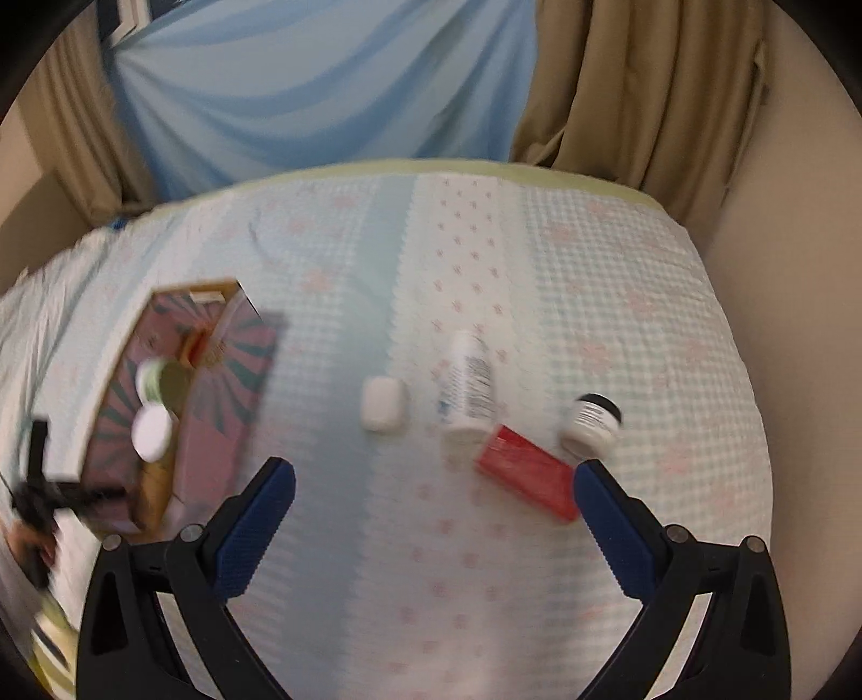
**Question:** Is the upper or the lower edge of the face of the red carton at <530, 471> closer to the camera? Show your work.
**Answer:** Normal (right, down, forward): x=-0.10, y=-0.52, z=-0.85
Result: lower

